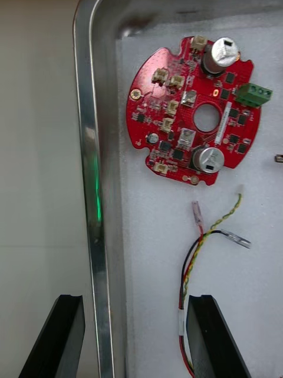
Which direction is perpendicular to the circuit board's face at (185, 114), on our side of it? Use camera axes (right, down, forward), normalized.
(0.11, 0.18, -0.98)
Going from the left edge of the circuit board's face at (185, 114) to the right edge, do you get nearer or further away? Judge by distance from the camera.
Further away.
